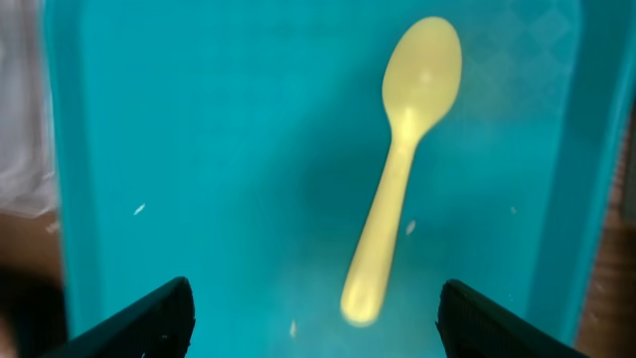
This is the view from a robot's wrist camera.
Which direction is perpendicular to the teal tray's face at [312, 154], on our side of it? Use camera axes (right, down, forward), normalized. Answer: (-0.25, 0.18, -0.95)
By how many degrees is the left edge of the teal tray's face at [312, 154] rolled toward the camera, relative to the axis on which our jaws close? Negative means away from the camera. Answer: -14
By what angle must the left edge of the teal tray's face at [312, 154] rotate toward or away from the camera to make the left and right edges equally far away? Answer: Turn it 15 degrees toward the camera
